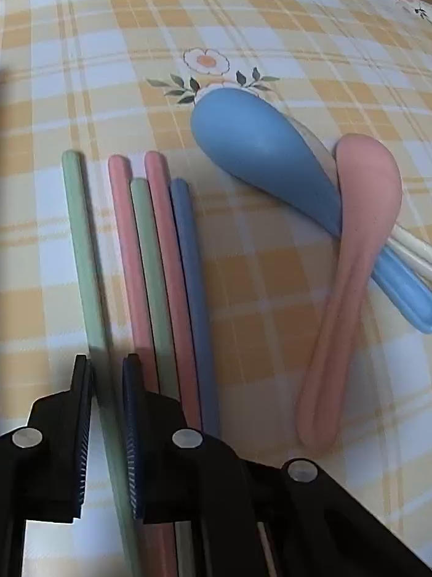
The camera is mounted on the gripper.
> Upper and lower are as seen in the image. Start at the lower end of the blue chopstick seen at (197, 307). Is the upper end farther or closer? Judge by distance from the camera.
farther
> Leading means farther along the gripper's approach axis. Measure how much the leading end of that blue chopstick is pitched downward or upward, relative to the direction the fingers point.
up by 54 degrees
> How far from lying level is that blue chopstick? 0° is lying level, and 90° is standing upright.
1 degree
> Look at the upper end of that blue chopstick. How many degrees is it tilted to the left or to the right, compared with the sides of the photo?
left by 8 degrees
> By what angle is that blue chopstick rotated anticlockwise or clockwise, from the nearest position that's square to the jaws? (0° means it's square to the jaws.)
anticlockwise by 5 degrees
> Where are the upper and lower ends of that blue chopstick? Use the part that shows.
(176, 177) and (212, 438)
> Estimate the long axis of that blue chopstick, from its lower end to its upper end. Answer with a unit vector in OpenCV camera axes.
x=-0.16, y=-0.95, z=0.27
